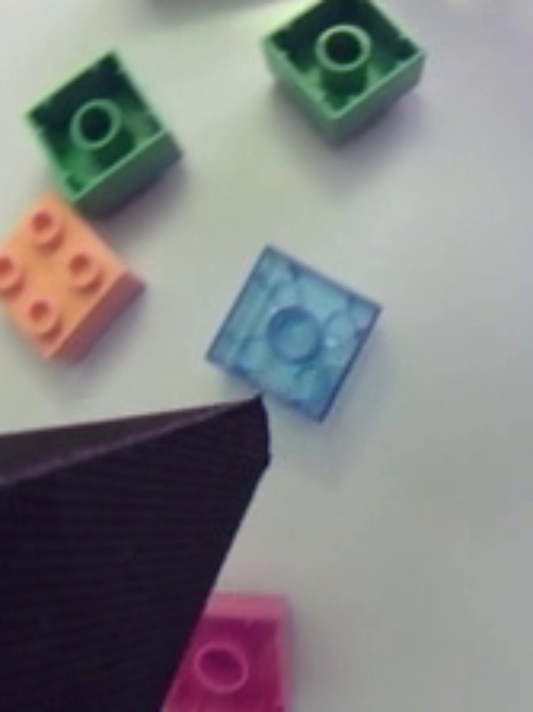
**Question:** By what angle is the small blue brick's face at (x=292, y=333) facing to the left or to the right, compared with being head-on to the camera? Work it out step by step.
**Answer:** Normal (right, down, forward): x=-0.16, y=-0.03, z=-0.99
Result: Left by 7°.

